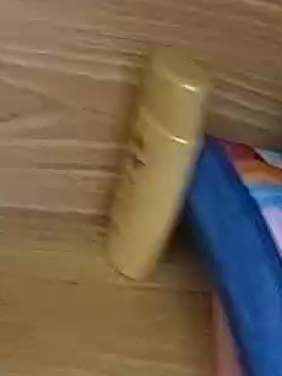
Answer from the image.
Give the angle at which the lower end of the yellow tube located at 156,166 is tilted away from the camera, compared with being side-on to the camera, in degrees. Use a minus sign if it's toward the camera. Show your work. Ends: lower 124,279; upper 180,51
Axis, upper to lower (right, down, forward): x=-0.25, y=0.85, z=0.46
Result: 26
